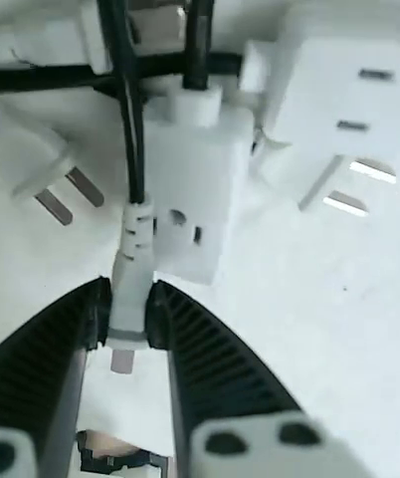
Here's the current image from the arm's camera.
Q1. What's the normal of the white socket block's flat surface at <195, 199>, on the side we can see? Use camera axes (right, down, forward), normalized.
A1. x=-0.21, y=0.54, z=-0.82

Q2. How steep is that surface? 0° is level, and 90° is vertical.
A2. 15°

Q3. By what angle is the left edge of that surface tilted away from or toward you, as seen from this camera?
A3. away by 14°

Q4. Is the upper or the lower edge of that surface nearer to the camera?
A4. upper

